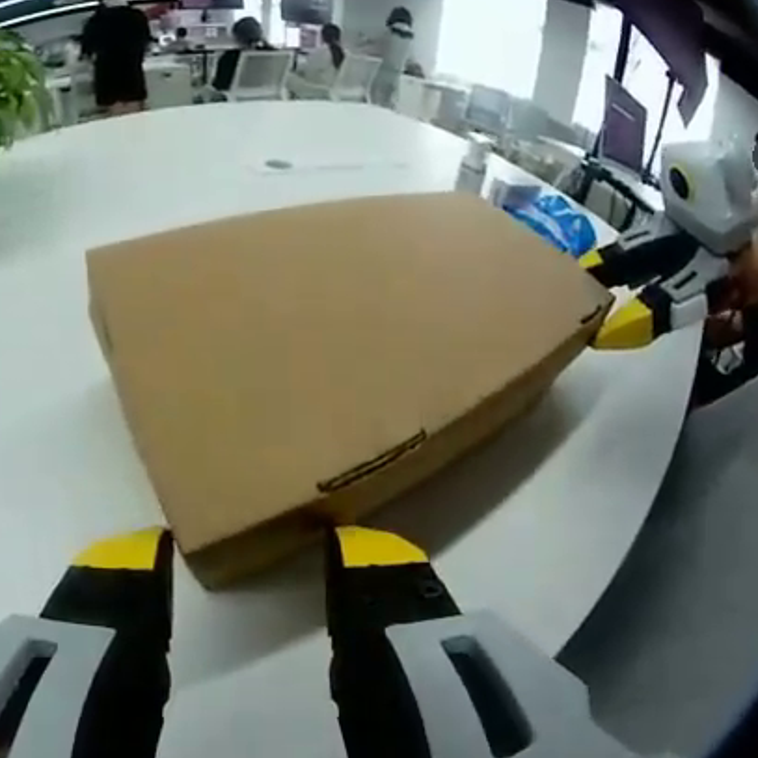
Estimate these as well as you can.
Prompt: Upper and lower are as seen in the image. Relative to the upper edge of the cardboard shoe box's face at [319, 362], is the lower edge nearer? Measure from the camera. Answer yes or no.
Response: yes

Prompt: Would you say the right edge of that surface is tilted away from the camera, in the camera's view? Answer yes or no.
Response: yes

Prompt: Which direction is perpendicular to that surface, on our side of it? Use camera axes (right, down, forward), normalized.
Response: (0.28, -0.62, -0.73)

